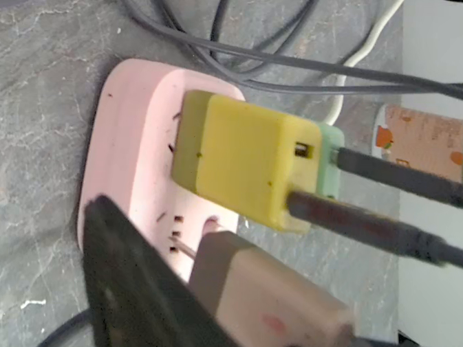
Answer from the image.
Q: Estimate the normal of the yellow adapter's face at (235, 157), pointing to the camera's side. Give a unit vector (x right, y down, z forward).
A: [-0.31, -0.03, -0.95]
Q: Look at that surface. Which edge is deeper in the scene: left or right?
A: The left edge.
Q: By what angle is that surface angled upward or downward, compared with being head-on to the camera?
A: Upward by 3°.
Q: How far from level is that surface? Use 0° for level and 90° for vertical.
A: 84°.
